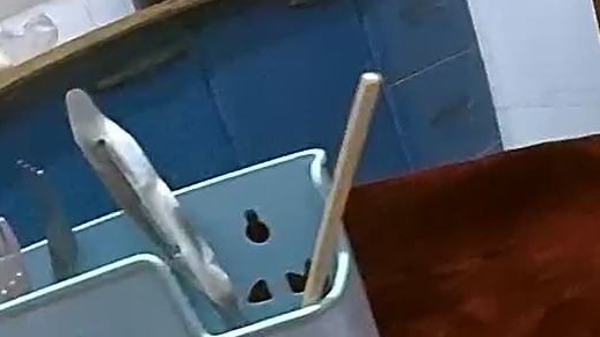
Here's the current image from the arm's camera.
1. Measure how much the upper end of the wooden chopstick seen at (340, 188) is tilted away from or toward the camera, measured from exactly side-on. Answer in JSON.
{"direction": "toward", "degrees": 36}
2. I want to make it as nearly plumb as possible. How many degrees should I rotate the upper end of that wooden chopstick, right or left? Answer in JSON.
{"turn": "left", "degrees": 29}
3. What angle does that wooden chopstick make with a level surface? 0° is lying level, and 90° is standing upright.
56°
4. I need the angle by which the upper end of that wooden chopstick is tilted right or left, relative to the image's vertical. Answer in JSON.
{"direction": "right", "degrees": 15}
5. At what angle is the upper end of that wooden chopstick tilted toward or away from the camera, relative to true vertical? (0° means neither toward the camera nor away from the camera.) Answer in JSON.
{"direction": "toward", "degrees": 23}
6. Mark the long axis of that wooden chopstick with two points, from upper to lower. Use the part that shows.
(372, 72) and (309, 306)
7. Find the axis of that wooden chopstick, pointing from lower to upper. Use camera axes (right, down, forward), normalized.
[0.17, -0.81, -0.56]
